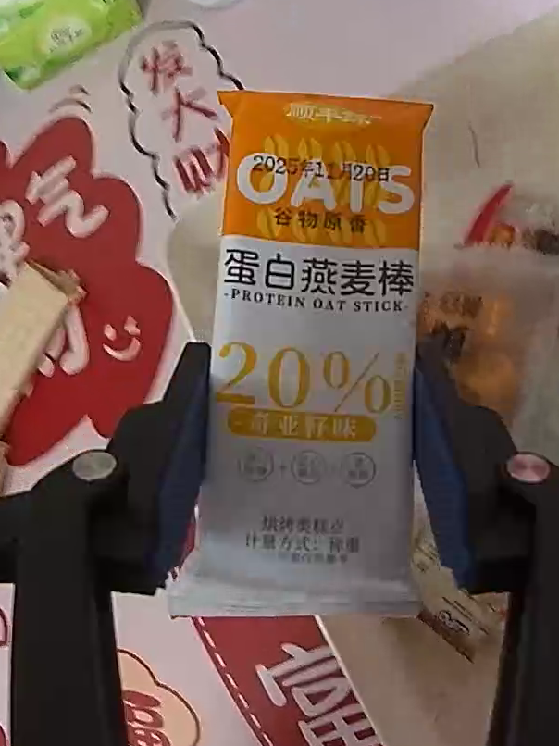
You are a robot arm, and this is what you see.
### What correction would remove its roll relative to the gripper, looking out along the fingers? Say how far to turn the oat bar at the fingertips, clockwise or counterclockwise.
turn it 5 degrees CCW

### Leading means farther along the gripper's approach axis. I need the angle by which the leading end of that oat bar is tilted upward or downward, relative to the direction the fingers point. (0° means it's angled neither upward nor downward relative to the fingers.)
55 degrees up

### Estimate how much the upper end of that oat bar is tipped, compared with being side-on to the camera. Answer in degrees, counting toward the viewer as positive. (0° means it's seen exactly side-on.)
-6

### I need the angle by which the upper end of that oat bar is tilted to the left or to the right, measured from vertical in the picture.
4 degrees right

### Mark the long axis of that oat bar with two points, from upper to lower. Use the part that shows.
(331, 94) and (290, 631)

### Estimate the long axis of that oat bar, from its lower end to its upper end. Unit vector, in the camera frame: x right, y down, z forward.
[0.08, -0.99, 0.06]

